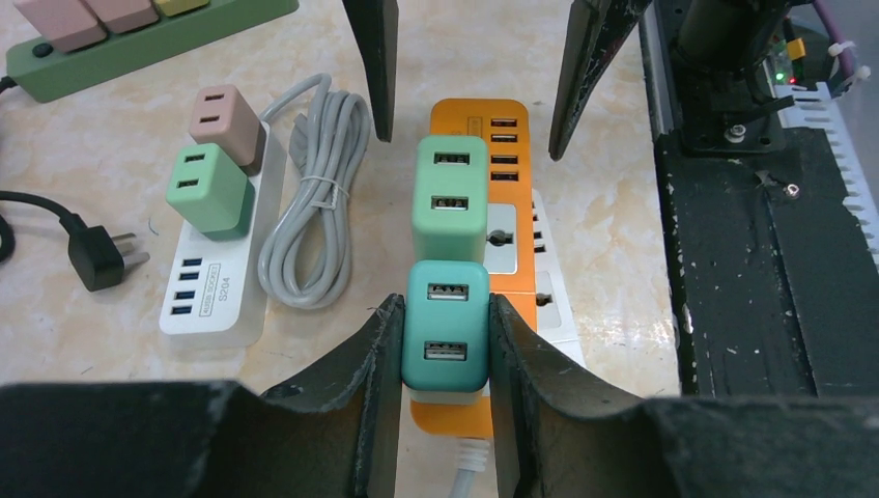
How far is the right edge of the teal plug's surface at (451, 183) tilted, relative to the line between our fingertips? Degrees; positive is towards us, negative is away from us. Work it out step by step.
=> Normal (right, down, forward): [-0.01, -0.40, -0.92]
Line between the fingertips: [1.00, 0.00, -0.02]
Result: 0
